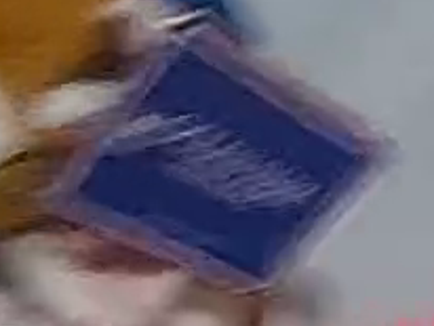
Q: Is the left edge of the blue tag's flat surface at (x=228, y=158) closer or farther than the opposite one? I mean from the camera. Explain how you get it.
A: Normal (right, down, forward): x=0.44, y=0.50, z=-0.75
Result: Closer.
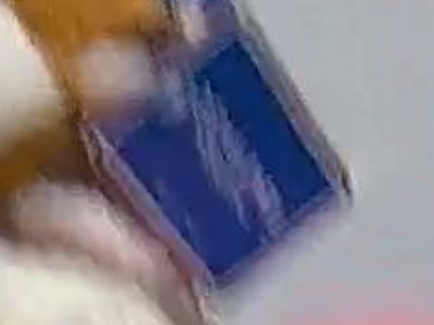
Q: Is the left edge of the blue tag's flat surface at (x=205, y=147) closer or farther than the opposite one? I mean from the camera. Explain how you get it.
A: Normal (right, down, forward): x=0.58, y=0.39, z=-0.72
Result: Closer.
